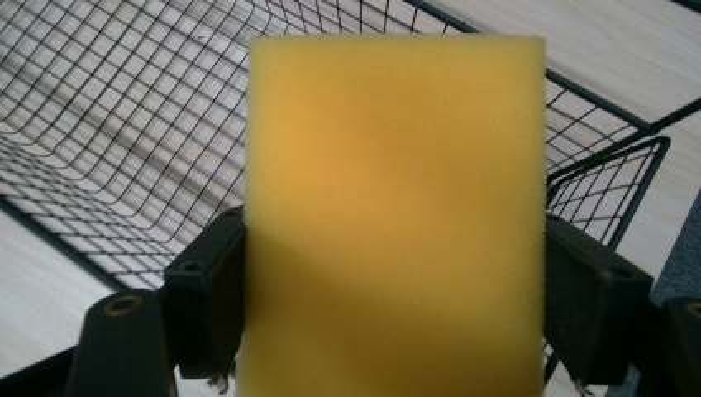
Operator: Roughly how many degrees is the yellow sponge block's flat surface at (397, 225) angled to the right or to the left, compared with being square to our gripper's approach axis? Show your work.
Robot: Normal (right, down, forward): x=-0.03, y=0.04, z=-1.00
Fingers: x=-0.01, y=-0.31, z=0.95
Result: 2 deg left.
